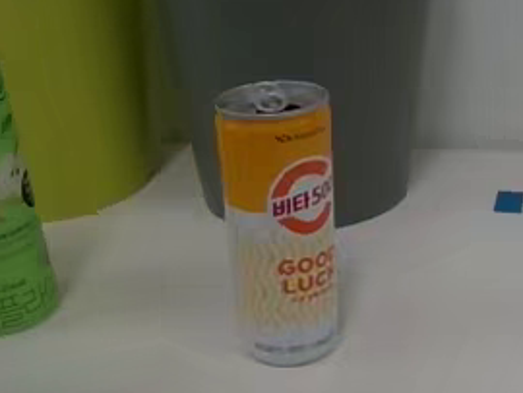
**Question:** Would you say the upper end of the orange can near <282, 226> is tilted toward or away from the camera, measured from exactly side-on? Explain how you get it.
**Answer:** Ends: upper <266, 81>; lower <296, 365>
Axis, lower to upper (right, down, forward): x=-0.11, y=-0.91, z=-0.39
Result: Toward.

